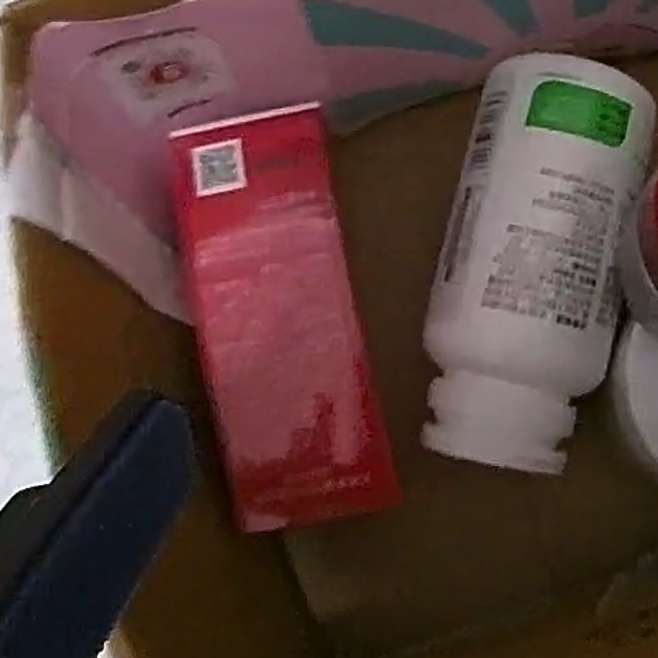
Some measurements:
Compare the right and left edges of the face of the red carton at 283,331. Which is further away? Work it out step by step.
Normal (right, down, forward): x=-0.11, y=-0.07, z=-0.99
Result: left

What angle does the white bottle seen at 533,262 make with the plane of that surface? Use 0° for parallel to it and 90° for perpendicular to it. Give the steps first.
Ends: upper 576,56; lower 489,467
Axis, lower to upper (right, down, forward): x=0.22, y=-0.97, z=-0.04
Other normal: x=-0.11, y=-0.07, z=-0.99
Result: 5 degrees

